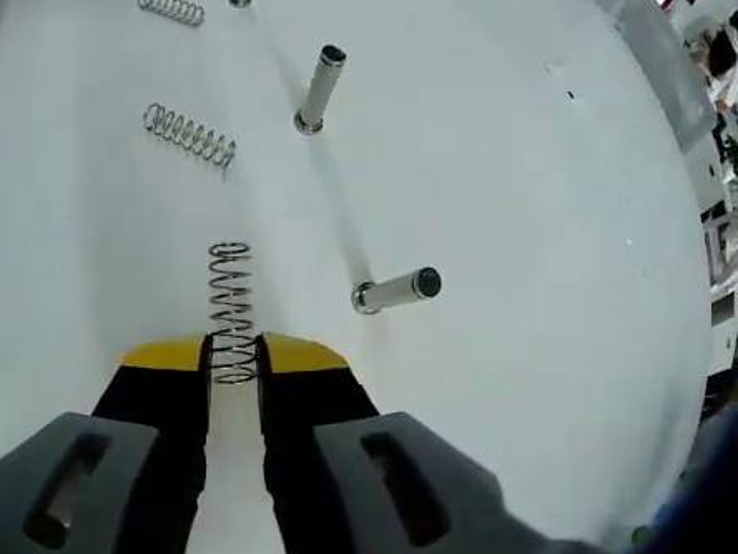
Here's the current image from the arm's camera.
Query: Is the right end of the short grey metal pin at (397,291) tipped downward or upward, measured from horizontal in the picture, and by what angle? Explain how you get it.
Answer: Ends: right (440,279); left (352,302)
Result: 15° upward
